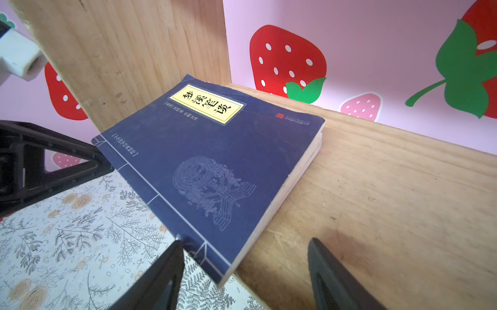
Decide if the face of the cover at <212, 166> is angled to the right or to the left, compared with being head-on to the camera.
left

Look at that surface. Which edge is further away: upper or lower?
upper

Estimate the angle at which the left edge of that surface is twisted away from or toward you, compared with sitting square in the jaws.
8 degrees away

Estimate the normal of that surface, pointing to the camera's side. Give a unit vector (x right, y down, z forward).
x=-0.12, y=-0.66, z=-0.74

